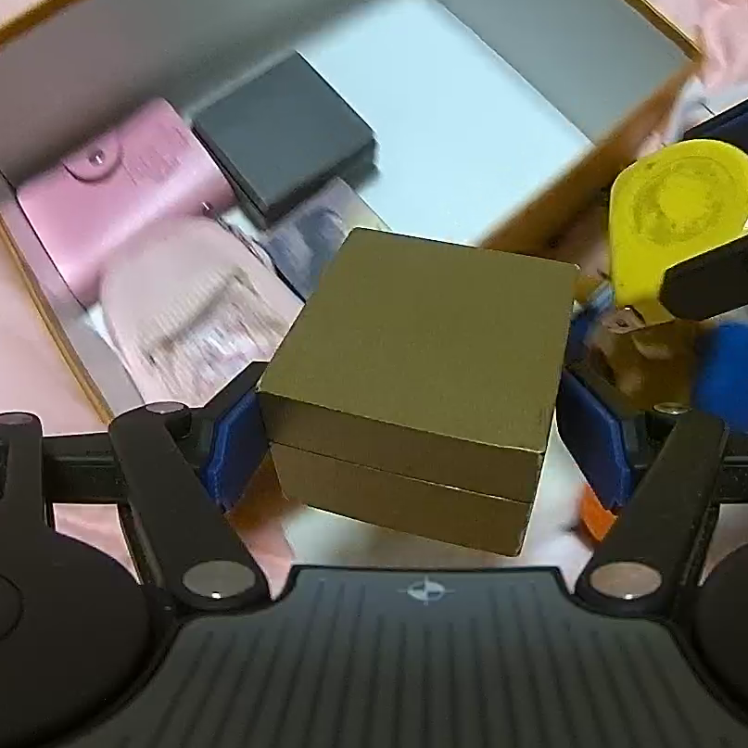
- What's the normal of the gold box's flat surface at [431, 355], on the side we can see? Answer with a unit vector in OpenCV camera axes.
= (-0.04, -0.63, -0.77)
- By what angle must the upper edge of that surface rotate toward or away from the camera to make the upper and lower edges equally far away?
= turn it toward the camera by 41°
